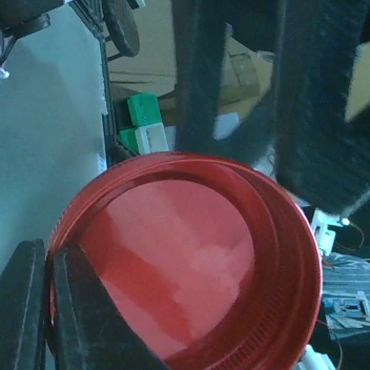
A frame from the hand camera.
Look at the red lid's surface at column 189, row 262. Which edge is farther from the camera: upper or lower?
Lower.
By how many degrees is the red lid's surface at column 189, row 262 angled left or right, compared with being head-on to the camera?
Right by 25 degrees.
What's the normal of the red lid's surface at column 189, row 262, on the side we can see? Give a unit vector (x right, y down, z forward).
(0.40, 0.20, -0.90)
